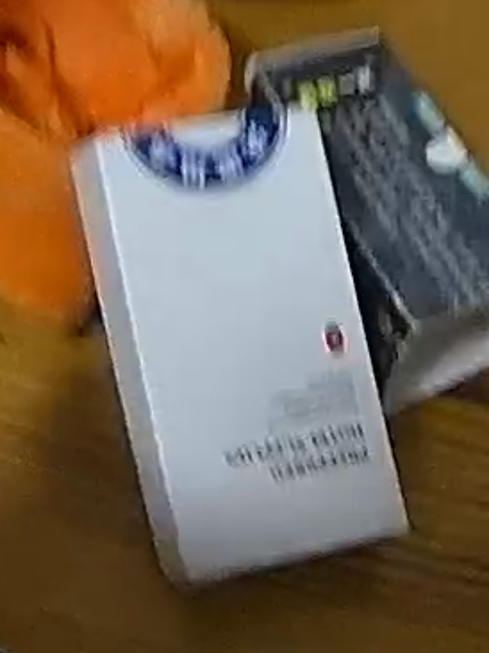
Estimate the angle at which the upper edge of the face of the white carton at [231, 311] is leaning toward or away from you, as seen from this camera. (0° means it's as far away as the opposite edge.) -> 8 deg away
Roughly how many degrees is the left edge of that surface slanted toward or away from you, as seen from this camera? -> 8 deg toward
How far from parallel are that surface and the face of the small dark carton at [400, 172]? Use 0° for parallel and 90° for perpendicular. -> 23 deg
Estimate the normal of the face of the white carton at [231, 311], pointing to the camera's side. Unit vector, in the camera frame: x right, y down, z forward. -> [0.15, -0.13, -0.98]
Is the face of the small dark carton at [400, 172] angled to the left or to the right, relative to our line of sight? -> right
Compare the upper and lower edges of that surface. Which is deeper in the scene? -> upper
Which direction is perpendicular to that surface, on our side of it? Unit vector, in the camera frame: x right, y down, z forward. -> [0.11, -0.50, -0.86]
